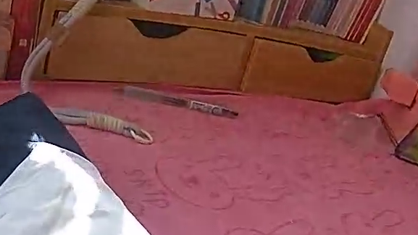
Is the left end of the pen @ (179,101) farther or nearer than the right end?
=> Nearer
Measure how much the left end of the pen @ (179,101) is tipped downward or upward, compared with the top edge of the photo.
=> Upward by 12°
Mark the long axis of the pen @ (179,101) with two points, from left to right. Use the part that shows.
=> (120,89) and (238,115)
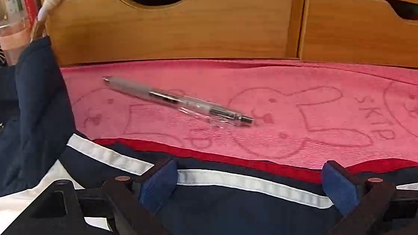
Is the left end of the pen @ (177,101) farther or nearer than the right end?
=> Farther
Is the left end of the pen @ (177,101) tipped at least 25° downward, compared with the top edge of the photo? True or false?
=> False
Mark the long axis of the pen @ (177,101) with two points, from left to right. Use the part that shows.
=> (102,79) and (253,121)
